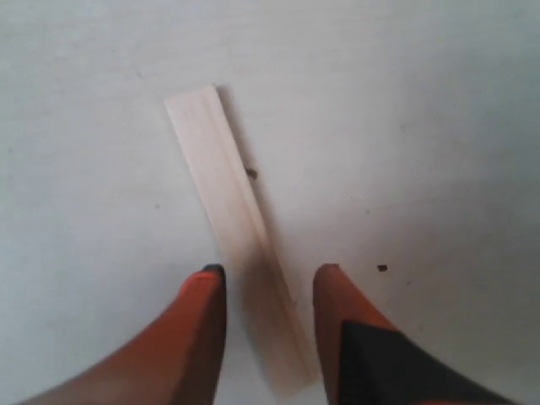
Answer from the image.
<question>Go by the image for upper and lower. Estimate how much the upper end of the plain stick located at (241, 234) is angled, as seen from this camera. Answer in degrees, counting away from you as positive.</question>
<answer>-5</answer>
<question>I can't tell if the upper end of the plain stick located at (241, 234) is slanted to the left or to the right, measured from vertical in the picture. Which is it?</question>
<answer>left</answer>
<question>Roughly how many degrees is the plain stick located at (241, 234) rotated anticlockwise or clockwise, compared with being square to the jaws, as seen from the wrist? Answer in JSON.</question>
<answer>{"direction": "anticlockwise", "degrees": 21}</answer>
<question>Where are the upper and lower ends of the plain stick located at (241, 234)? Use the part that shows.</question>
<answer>(189, 90) and (296, 390)</answer>
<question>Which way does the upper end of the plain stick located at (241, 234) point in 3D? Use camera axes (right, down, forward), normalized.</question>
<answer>[-0.34, -0.94, -0.03]</answer>
